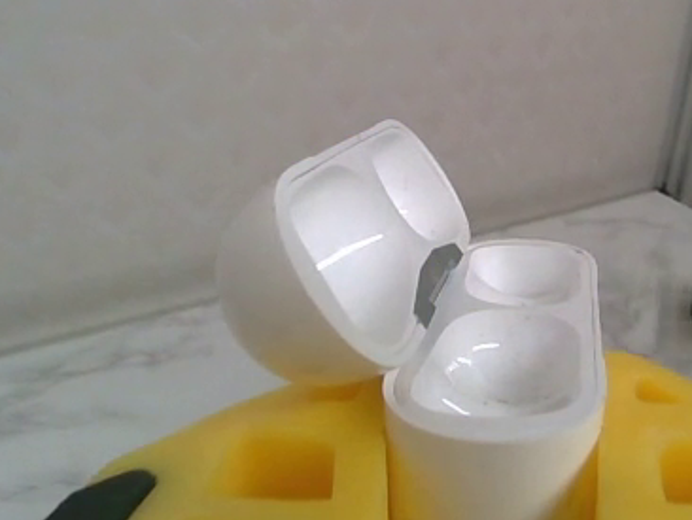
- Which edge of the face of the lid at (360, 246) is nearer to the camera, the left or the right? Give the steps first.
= Normal (right, down, forward): [0.80, -0.44, -0.42]
Result: left
